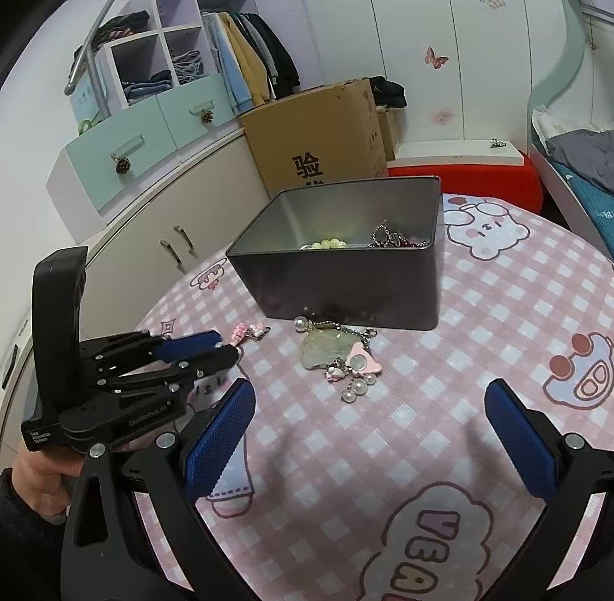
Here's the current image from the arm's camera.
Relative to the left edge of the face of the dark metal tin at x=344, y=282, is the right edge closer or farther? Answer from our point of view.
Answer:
closer
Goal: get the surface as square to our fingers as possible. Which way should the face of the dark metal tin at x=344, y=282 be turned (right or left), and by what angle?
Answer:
turn it right by 17°
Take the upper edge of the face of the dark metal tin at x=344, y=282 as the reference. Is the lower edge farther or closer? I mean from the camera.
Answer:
farther
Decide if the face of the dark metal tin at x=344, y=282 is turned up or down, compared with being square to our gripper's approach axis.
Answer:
down
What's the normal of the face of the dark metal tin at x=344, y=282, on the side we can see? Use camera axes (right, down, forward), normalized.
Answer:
(-0.37, 0.74, -0.57)
